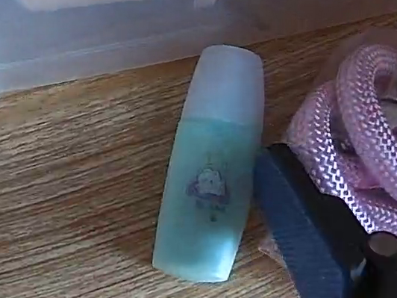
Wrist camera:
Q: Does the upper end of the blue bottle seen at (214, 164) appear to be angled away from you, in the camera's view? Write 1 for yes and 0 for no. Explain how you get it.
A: Ends: upper (232, 46); lower (191, 281)
Axis, lower to upper (right, down, forward): [0.16, -0.92, 0.37]
Result: 1
